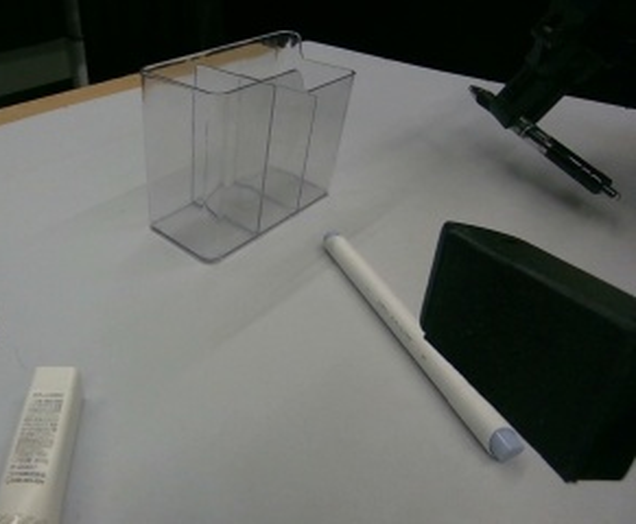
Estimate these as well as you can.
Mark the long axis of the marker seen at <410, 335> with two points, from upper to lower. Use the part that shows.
<328, 234> and <511, 458>
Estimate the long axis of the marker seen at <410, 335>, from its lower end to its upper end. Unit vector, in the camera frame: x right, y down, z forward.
x=-0.43, y=-0.61, z=0.67
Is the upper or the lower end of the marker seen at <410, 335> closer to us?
lower
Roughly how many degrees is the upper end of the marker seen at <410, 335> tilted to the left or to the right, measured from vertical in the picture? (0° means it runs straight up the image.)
left by 39°
